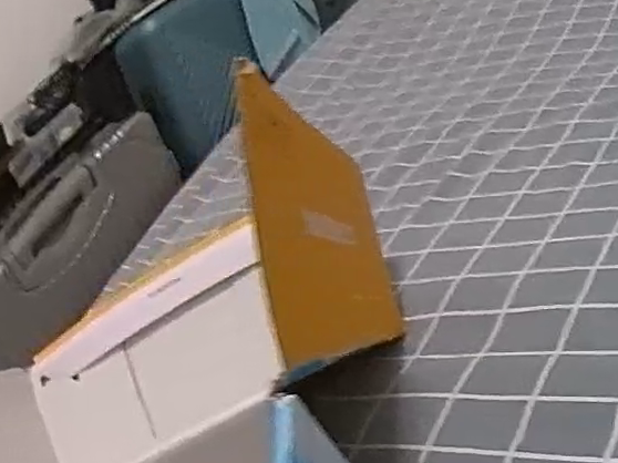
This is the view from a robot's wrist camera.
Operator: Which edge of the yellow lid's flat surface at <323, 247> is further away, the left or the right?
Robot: the right edge
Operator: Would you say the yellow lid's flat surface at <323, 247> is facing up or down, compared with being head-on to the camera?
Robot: up
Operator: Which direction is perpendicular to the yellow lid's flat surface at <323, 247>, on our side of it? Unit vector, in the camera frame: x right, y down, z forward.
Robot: [0.91, -0.31, -0.29]
